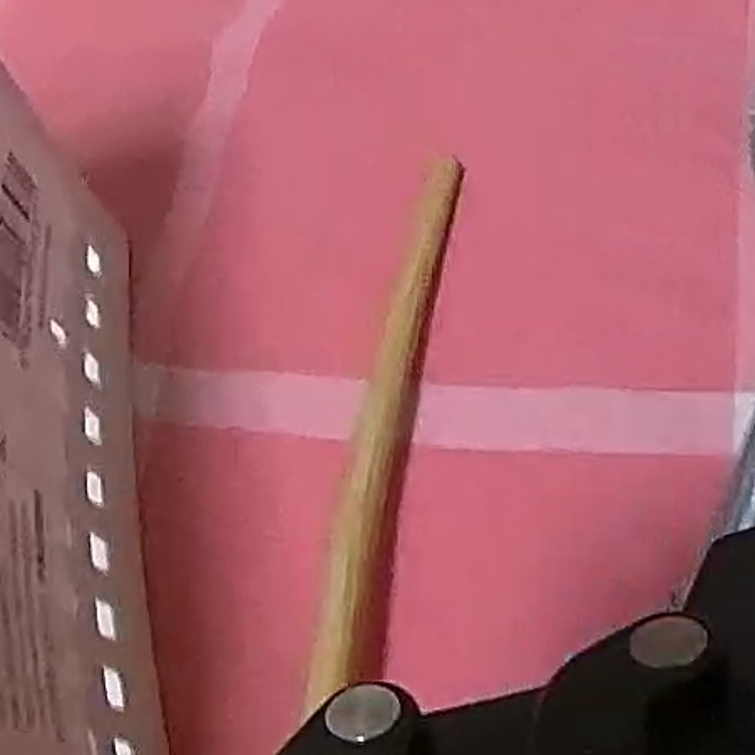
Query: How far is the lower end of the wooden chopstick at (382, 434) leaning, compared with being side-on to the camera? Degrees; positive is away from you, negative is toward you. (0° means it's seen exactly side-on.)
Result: -17
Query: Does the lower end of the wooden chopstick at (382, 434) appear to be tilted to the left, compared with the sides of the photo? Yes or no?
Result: Yes
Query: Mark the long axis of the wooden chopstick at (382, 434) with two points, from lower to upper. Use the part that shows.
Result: (341, 714) and (451, 159)
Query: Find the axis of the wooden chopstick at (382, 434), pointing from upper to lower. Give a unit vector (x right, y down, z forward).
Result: (-0.24, 0.91, -0.32)
